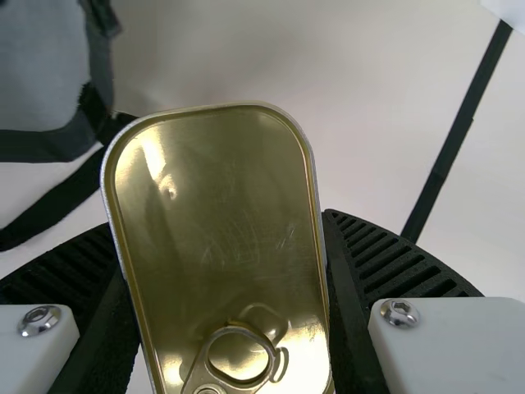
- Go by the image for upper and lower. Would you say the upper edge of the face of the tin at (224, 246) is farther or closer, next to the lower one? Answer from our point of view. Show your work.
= Normal (right, down, forward): x=0.11, y=0.08, z=-0.99
Result: Closer
